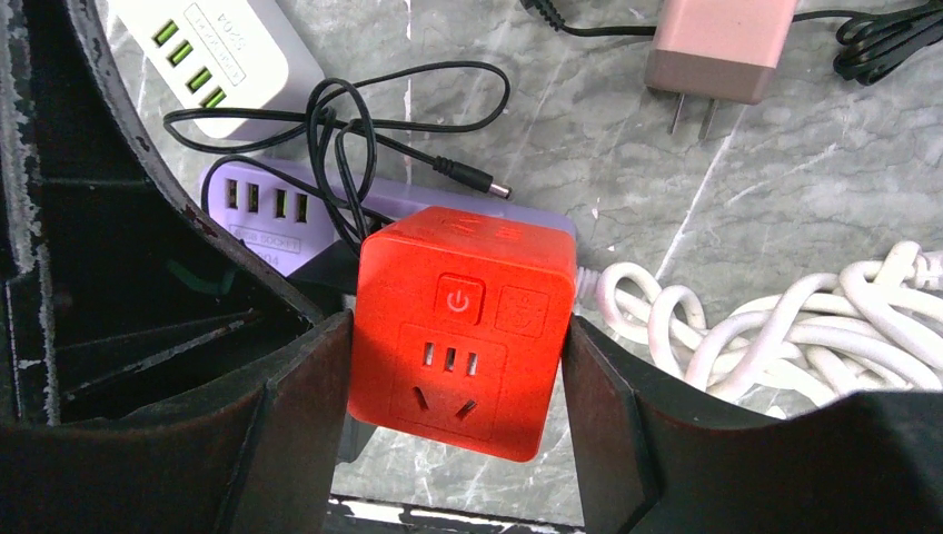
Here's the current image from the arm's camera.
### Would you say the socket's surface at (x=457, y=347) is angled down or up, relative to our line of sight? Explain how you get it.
Normal (right, down, forward): (-0.19, 0.22, -0.96)
Result: down

